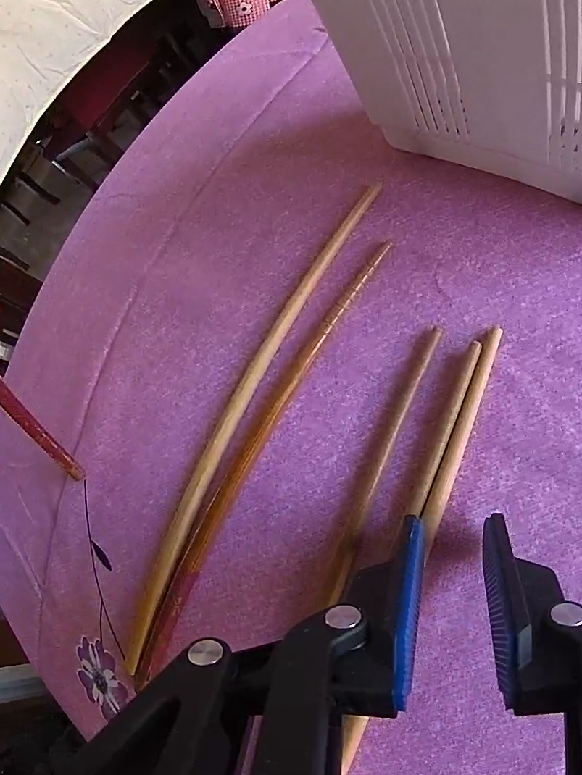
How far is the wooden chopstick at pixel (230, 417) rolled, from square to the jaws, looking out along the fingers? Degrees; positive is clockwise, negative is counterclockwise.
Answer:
30
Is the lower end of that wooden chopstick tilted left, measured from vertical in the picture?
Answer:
Yes.
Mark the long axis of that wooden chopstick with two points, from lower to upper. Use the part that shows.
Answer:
(130, 673) and (379, 182)
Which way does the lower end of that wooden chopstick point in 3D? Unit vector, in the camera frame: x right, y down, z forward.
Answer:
(-0.49, 0.87, 0.01)
